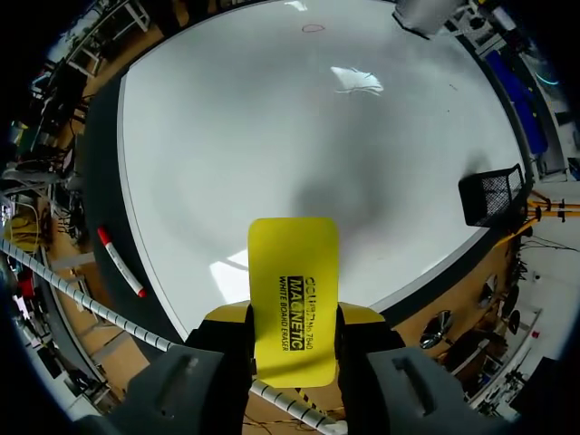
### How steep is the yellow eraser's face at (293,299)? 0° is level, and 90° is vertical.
10 degrees.

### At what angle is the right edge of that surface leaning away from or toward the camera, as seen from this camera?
0 degrees.

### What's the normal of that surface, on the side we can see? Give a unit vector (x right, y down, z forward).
x=-0.01, y=-0.14, z=-0.99

